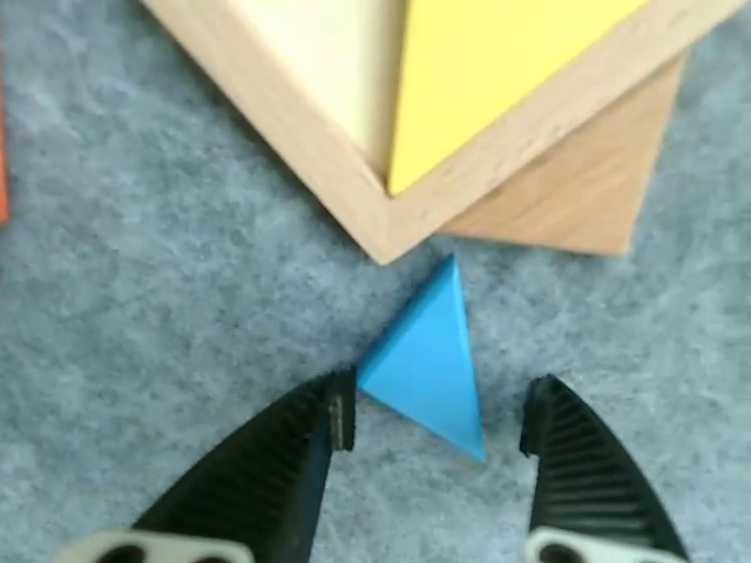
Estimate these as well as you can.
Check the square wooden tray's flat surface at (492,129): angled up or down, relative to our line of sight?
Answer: down
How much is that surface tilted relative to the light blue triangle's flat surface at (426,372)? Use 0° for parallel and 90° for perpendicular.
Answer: 8 degrees
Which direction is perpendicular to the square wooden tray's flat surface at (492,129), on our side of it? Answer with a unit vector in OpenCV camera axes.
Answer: (-0.07, 0.44, -0.90)
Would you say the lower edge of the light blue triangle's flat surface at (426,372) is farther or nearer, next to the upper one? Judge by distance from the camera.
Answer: farther
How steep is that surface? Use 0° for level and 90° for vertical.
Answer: 7 degrees
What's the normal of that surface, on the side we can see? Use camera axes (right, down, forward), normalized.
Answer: (-0.12, 0.32, -0.94)
